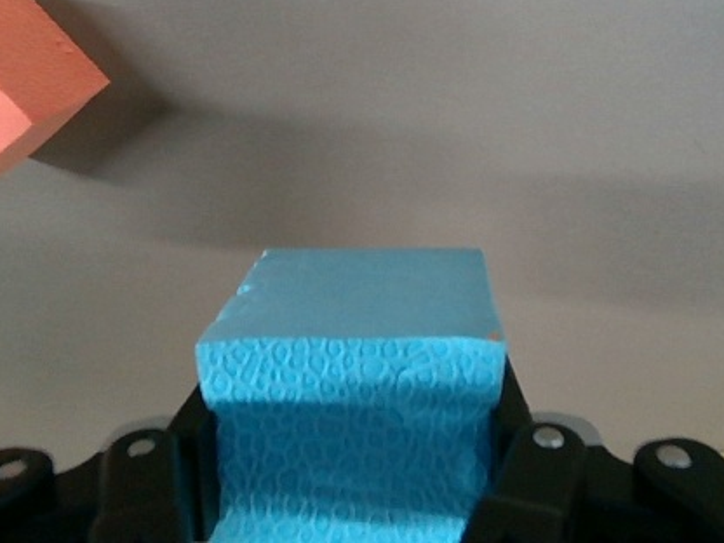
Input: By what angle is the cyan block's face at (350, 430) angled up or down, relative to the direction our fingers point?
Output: down by 1 degree
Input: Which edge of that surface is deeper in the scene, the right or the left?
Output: left
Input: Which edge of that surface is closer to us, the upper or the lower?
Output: upper
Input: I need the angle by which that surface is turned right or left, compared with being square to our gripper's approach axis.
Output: left by 3 degrees
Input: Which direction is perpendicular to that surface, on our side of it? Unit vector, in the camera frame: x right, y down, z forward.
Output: [-0.11, 0.33, -0.94]
